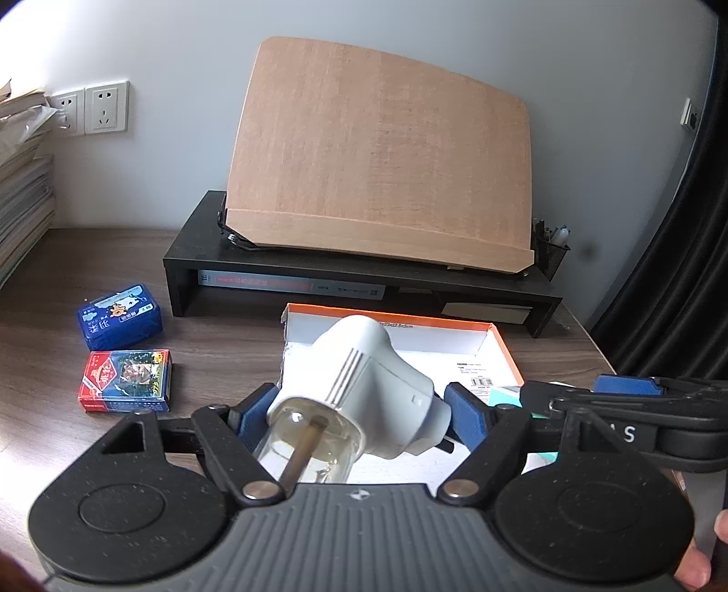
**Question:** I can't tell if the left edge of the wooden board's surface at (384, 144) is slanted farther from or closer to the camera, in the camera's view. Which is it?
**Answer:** closer to the camera

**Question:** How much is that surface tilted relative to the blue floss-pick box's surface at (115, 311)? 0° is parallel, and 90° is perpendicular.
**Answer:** 56 deg

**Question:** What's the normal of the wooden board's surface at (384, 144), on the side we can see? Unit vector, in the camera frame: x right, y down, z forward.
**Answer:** [0.24, 0.07, -0.97]

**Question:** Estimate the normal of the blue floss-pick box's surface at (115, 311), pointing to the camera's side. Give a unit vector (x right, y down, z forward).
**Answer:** [0.22, -0.79, -0.57]

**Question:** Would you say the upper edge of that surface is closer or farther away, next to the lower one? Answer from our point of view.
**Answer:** farther away

